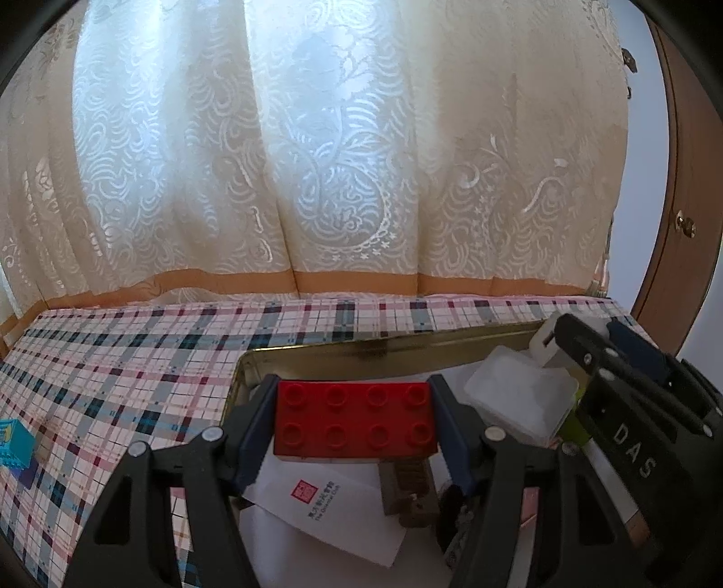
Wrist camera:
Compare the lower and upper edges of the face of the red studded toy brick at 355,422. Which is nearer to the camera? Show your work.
Normal (right, down, forward): [0.03, -0.64, -0.77]
Result: lower
